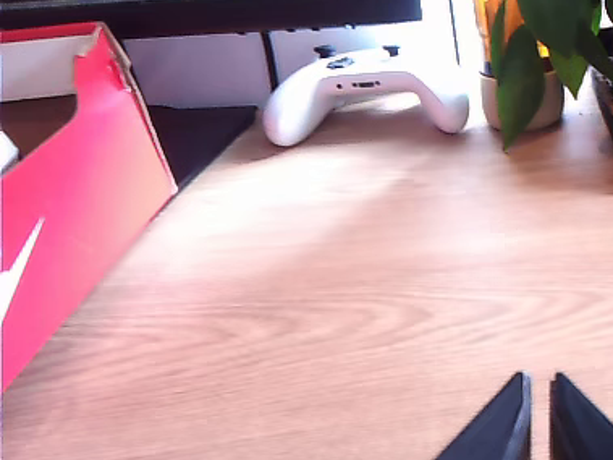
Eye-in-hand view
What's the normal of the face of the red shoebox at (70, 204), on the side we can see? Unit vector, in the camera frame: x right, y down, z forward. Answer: [0.96, 0.00, -0.29]
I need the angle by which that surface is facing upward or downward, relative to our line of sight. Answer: 1 deg upward
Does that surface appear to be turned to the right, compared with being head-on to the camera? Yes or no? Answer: Yes
